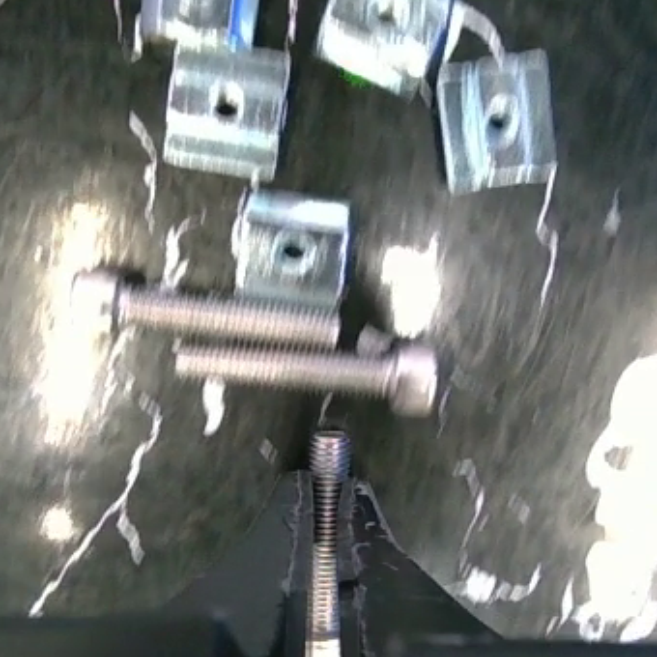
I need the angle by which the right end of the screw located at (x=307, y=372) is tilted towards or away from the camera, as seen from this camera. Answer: 1° away from the camera
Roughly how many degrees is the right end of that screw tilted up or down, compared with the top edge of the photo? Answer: 5° down
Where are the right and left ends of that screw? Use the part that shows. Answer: (x=437, y=383) and (x=176, y=360)
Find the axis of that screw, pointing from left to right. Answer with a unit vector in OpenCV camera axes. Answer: [1.00, 0.09, 0.04]
